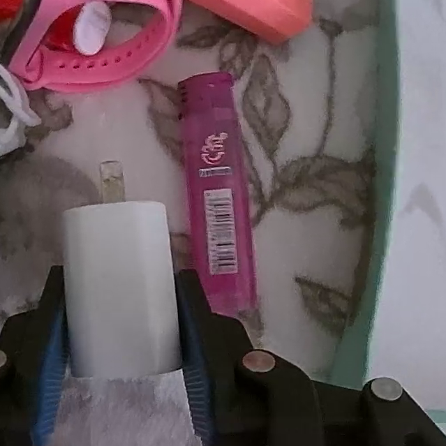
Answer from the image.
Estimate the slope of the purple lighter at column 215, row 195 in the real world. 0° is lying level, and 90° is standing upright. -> 2°
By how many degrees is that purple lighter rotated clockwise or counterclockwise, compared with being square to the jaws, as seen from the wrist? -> counterclockwise by 5°
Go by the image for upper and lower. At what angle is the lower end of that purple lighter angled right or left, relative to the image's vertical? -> right by 7°
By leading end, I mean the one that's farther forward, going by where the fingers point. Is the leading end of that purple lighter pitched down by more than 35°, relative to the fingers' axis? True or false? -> false
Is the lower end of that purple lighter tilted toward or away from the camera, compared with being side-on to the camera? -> toward the camera
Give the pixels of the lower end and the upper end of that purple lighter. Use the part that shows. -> column 227, row 316 and column 199, row 74
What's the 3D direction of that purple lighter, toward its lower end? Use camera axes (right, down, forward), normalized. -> [0.11, 0.99, -0.12]
